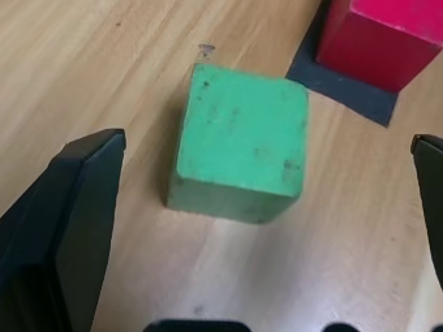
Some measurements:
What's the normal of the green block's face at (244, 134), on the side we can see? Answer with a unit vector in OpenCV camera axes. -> x=0.11, y=-0.32, z=-0.94
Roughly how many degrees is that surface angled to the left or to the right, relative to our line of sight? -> Right by 10°.
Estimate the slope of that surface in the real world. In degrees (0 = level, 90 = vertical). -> 2°.
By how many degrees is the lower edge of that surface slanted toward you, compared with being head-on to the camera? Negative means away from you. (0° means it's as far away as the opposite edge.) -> 22
